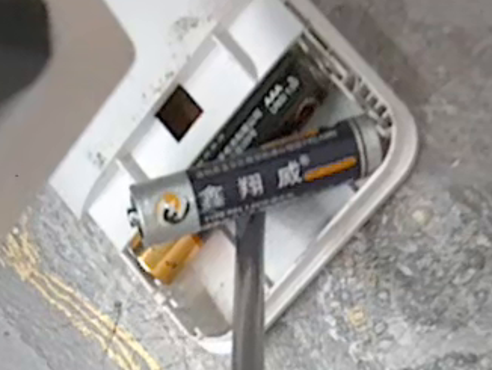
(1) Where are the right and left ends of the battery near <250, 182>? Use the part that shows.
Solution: <368, 142> and <134, 221>
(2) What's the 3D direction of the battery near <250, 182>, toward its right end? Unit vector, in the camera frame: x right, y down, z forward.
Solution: (0.90, -0.28, -0.34)
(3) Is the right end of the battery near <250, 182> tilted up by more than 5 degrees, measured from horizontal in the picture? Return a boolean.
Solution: True
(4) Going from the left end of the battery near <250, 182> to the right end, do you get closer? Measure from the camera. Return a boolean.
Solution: True
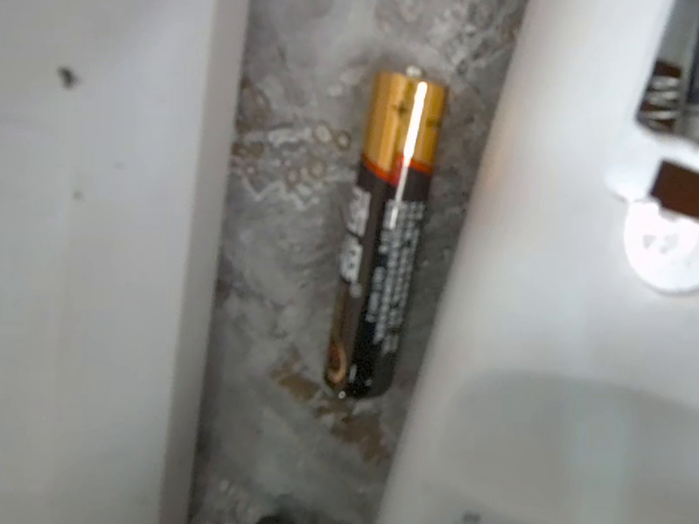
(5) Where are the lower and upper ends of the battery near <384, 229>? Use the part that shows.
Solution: <354, 398> and <413, 67>
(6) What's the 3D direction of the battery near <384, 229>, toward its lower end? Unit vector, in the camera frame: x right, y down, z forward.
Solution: (-0.14, 0.90, 0.41)
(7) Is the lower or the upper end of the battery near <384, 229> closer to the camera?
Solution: The upper end
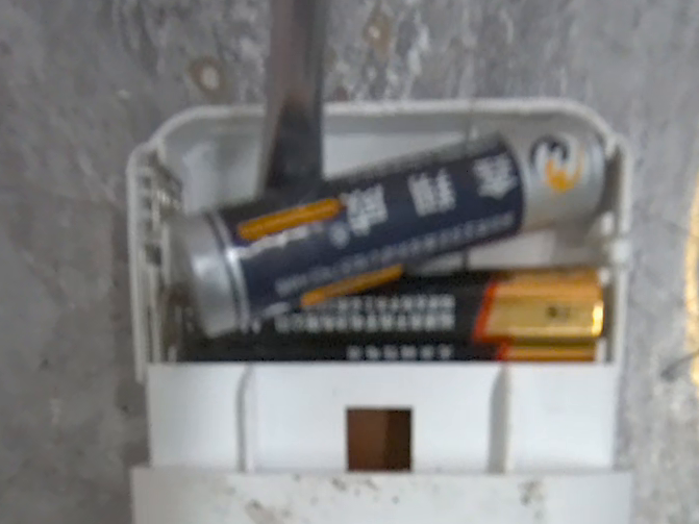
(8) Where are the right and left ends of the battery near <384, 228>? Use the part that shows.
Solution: <603, 151> and <179, 300>
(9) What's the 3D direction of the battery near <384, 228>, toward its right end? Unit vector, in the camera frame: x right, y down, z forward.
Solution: (0.92, -0.30, 0.24)
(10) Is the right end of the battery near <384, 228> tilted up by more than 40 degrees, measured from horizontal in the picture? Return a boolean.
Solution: False
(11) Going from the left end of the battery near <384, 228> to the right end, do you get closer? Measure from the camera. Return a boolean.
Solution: False
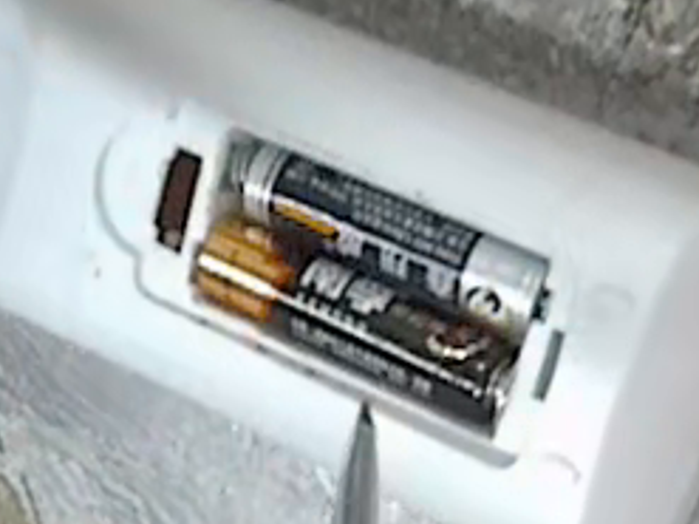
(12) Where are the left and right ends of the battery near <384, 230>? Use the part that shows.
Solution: <225, 159> and <541, 301>
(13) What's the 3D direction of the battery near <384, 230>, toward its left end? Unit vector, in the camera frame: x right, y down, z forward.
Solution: (-0.85, -0.35, 0.40)
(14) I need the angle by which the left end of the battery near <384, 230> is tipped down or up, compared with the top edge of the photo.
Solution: 24 degrees up
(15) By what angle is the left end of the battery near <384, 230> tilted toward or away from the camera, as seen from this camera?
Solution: 23 degrees away from the camera
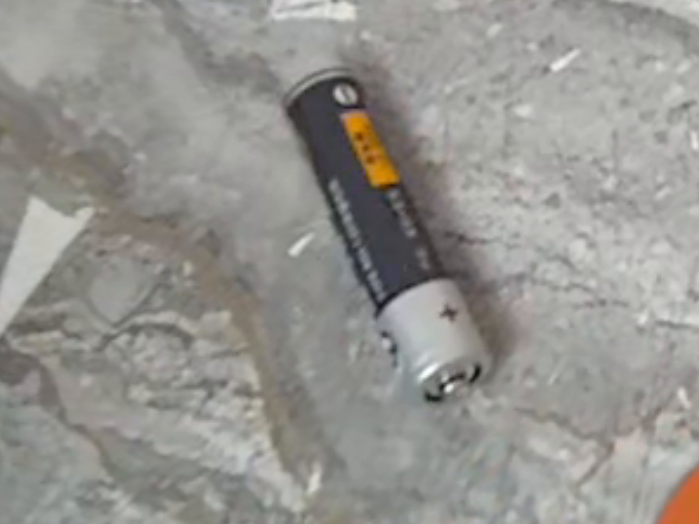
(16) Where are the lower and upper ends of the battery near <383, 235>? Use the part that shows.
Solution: <456, 393> and <310, 76>
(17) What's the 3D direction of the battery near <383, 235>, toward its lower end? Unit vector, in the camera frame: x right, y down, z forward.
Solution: (0.37, 0.79, -0.48)
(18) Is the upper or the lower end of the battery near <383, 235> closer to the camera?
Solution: The lower end
